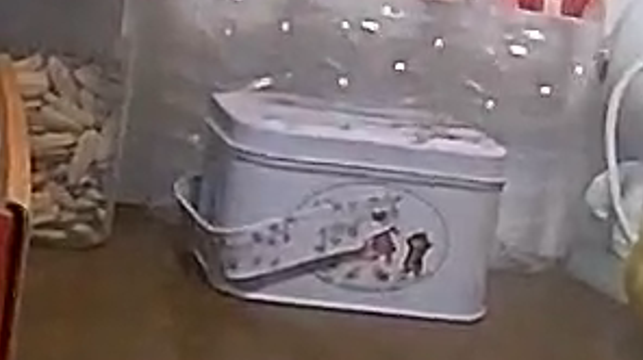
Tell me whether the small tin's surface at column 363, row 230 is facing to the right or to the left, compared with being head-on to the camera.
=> To the right
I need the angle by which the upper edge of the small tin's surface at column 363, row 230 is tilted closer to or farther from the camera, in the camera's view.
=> 11 degrees closer to the camera
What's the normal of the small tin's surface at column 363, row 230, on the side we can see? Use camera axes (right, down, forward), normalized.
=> (0.27, 0.15, -0.95)
